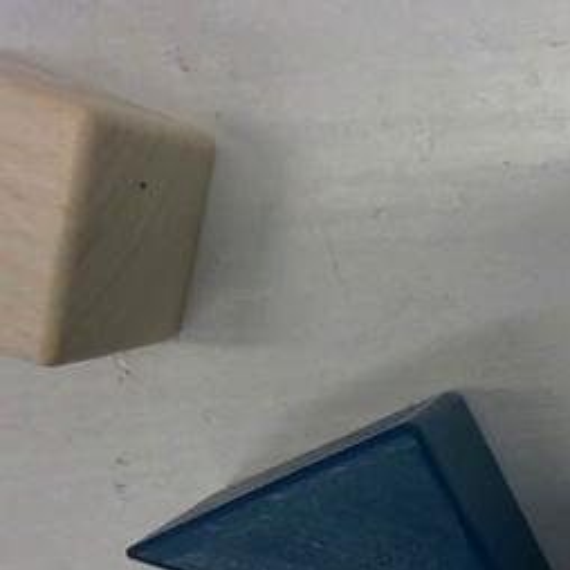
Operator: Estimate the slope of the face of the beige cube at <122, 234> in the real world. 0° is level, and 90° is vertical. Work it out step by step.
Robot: Normal (right, down, forward): x=0.87, y=0.31, z=-0.37
Up: x=-0.33, y=0.15, z=-0.93
Result: 84 degrees
